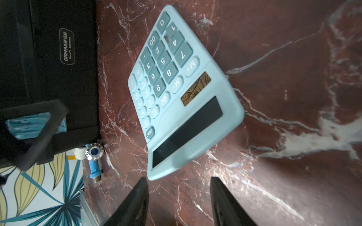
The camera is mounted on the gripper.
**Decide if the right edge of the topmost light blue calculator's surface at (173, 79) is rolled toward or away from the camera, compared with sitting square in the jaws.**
toward

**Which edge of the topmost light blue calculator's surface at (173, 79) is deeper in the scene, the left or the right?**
left

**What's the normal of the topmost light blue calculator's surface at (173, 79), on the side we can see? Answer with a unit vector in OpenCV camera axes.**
[-0.66, 0.00, -0.75]

